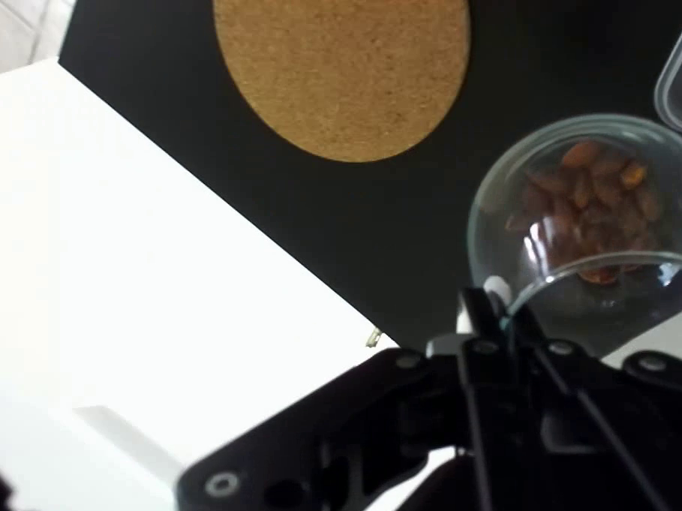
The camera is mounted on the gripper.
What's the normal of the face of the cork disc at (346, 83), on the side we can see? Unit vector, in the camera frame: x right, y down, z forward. [-0.35, 0.54, -0.77]
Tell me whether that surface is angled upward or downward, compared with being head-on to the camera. Down.
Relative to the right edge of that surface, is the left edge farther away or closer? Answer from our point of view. Farther away.
